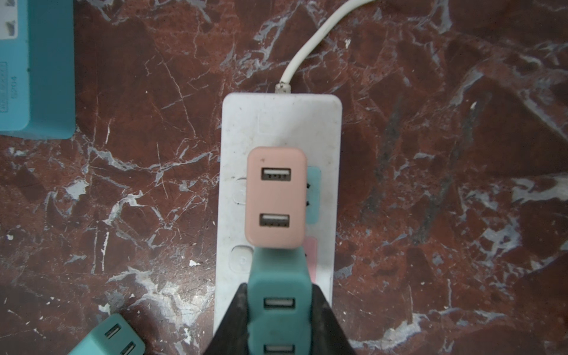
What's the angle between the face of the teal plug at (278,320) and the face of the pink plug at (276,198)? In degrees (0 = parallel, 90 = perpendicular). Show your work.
Normal (right, down, forward): [0.01, 0.02, -1.00]
Other normal: [-0.05, -0.01, -1.00]
Result: 4 degrees.
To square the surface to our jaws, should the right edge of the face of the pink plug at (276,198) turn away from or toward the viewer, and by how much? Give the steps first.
Normal (right, down, forward): [-0.05, -0.01, -1.00]
Line between the fingertips: [1.00, 0.00, 0.05]
Result: Turn it 6 degrees away from the viewer.
